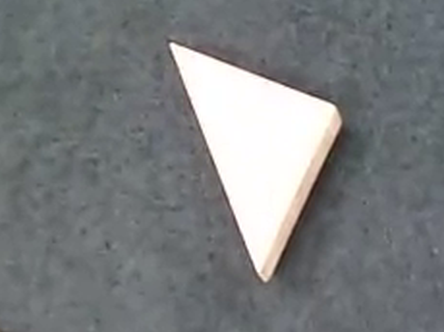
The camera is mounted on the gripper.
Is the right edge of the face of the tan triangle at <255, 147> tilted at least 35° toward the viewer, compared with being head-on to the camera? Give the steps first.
Normal (right, down, forward): [-0.33, -0.30, -0.90]
Result: no
